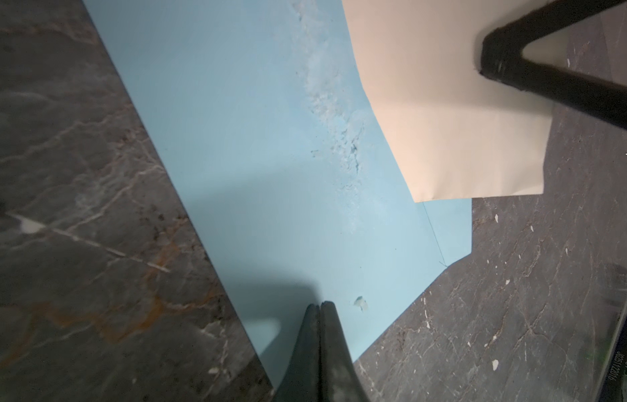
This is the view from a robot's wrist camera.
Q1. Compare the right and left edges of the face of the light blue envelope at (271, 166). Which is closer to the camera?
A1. The left edge

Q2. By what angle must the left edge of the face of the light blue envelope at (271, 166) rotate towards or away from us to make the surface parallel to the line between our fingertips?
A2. Turn it 24 degrees away from us

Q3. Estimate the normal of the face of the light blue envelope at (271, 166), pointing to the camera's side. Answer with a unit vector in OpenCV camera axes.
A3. [0.38, 0.02, -0.92]

